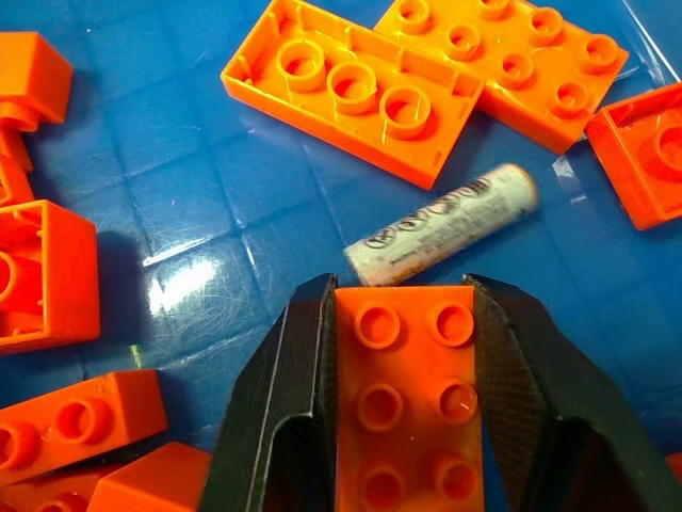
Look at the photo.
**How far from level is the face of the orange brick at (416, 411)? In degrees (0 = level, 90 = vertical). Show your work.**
Normal (right, down, forward): x=-0.02, y=-0.20, z=-0.98
Up: x=0.00, y=-0.22, z=-0.98
Result: 1 deg

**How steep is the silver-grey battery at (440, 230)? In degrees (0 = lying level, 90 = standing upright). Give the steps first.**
Ends: right (531, 178); left (357, 277)
Axis, left to right (right, down, forward): x=0.87, y=-0.49, z=0.07
Up: x=0.00, y=-0.22, z=-0.98
Result: 2 deg

